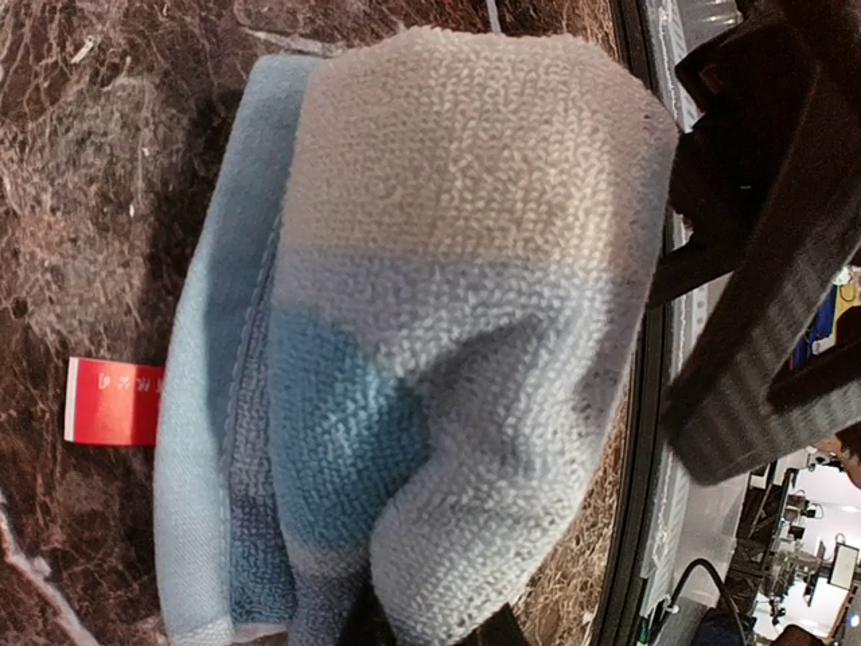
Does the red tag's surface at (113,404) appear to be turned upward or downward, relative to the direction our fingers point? upward
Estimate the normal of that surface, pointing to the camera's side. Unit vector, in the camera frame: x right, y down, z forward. x=0.65, y=0.04, z=-0.76
